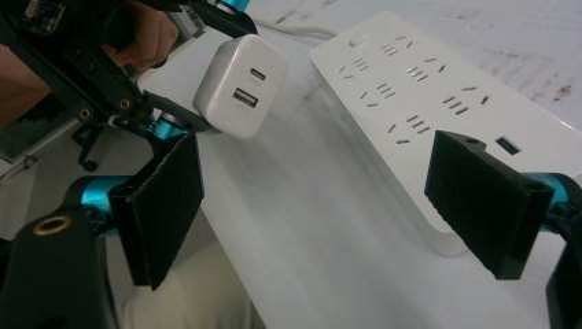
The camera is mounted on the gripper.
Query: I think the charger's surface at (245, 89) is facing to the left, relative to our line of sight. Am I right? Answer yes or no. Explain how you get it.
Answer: Normal (right, down, forward): [0.31, 0.23, -0.92]
Result: No.
